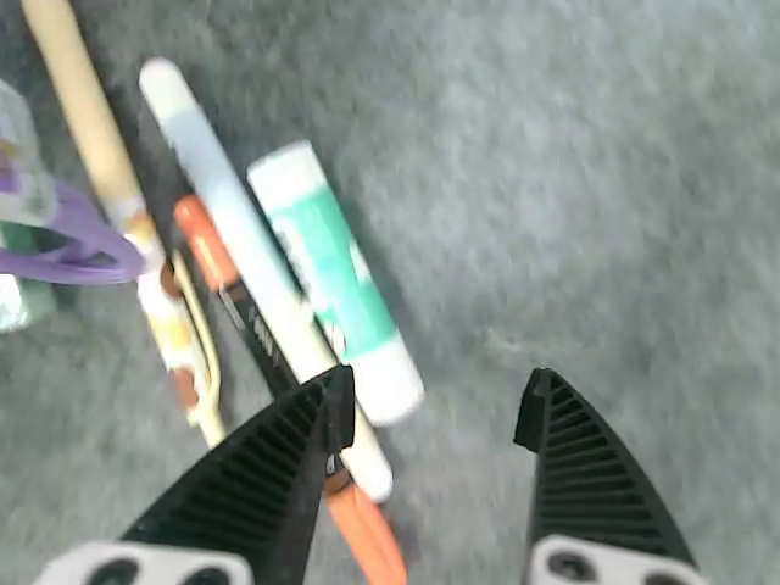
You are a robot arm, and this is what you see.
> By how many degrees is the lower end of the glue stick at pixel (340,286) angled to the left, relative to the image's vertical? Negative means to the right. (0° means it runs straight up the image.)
-28
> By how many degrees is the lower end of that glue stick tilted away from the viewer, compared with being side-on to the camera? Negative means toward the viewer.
7
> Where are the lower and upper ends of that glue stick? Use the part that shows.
(407,415) and (270,153)
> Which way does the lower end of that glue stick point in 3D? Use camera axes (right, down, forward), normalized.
[0.45, 0.88, 0.16]
